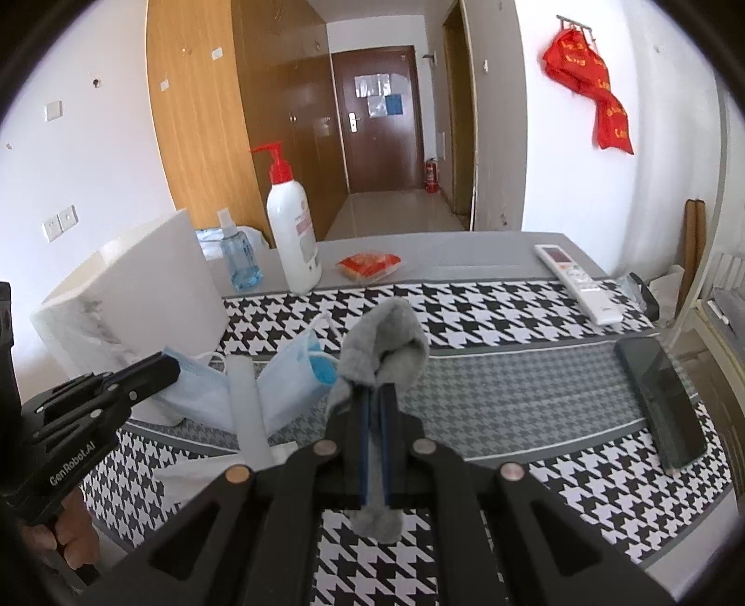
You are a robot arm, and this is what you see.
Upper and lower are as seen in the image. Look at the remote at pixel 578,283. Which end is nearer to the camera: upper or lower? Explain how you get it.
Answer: Ends: upper 538,240; lower 614,328
Axis, lower to upper (right, down, forward): (0.03, -0.59, 0.81)
Result: Lower.
